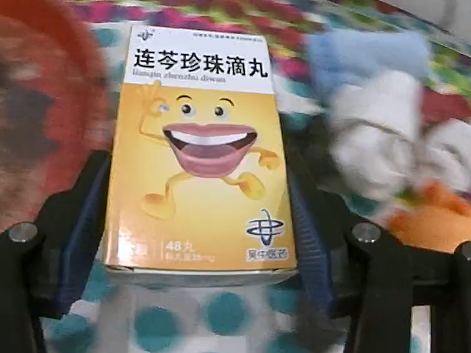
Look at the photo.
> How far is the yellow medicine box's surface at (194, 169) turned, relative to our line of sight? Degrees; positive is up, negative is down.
22
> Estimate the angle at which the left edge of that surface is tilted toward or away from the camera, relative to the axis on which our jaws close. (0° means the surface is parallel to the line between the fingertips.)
toward the camera by 3 degrees
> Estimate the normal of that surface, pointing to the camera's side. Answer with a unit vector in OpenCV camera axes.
x=0.14, y=-0.35, z=-0.93
